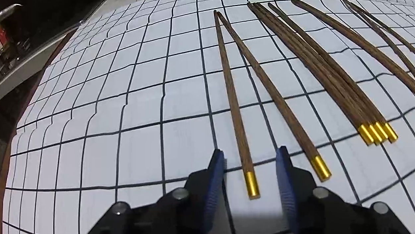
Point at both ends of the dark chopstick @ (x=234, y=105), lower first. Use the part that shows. (x=255, y=198) and (x=215, y=12)
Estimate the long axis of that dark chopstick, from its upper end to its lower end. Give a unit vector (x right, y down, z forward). x=0.08, y=0.78, z=-0.62
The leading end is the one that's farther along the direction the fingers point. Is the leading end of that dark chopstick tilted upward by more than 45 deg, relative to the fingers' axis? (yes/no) no
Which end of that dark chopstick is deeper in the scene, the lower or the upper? upper
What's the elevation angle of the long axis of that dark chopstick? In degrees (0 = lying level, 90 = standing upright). 1 deg
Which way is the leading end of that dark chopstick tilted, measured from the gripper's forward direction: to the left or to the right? left
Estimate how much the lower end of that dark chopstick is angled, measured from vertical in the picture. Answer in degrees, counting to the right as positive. 12
